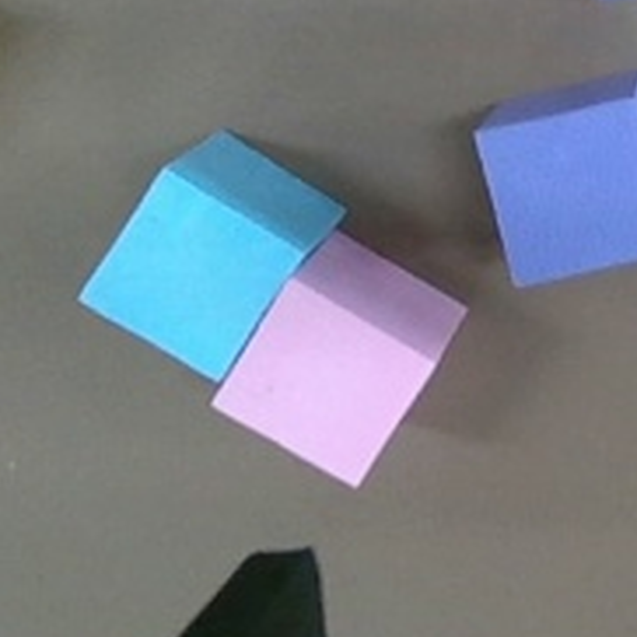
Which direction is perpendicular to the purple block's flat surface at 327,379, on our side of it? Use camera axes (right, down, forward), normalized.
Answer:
[-0.27, 0.33, -0.91]
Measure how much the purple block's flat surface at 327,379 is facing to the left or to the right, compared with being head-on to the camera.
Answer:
Left by 16 degrees
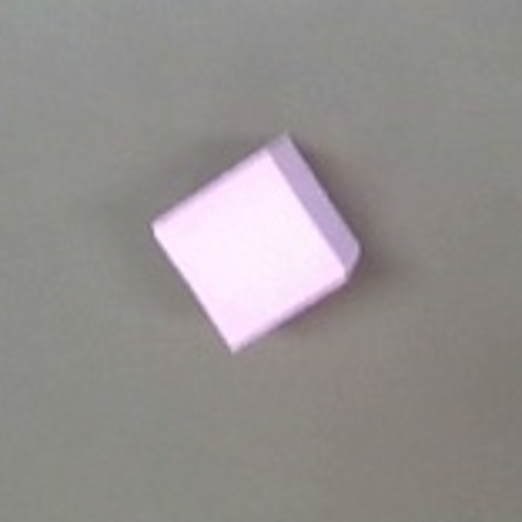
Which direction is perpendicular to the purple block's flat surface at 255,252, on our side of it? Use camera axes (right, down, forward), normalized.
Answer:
[-0.15, 0.20, -0.97]
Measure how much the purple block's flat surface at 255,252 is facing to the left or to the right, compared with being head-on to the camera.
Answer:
Left by 9 degrees
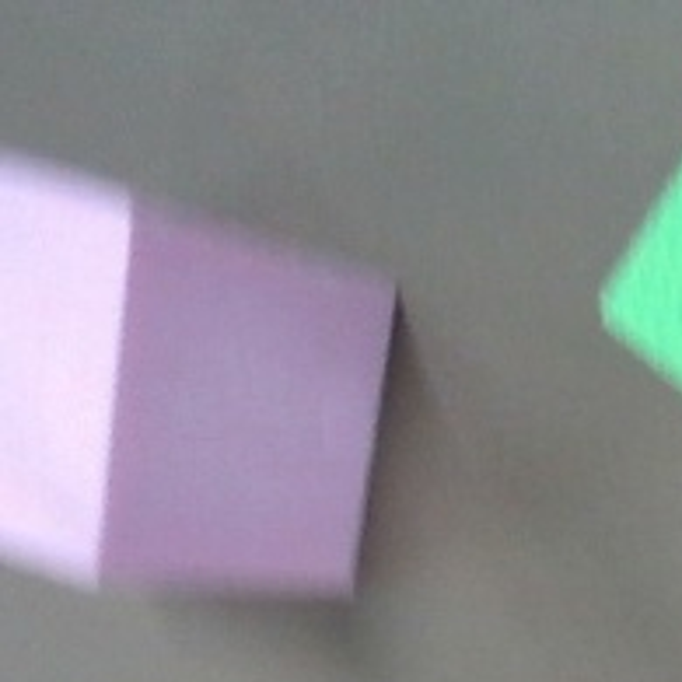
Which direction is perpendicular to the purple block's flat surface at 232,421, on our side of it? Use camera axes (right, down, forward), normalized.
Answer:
[0.70, 0.17, -0.69]
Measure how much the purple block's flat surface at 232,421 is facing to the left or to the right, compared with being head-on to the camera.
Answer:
Right by 42 degrees
